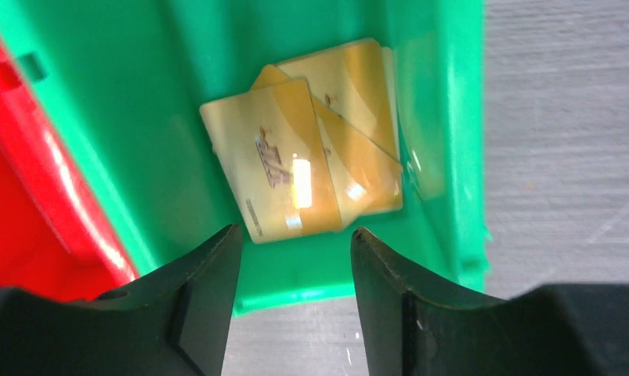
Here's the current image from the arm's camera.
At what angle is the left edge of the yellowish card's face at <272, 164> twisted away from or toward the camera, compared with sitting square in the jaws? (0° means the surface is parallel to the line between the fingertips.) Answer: away by 4°
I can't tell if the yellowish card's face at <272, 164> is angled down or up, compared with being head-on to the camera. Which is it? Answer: down
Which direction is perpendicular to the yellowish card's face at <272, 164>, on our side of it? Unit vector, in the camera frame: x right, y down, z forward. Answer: [-0.03, 0.46, -0.89]
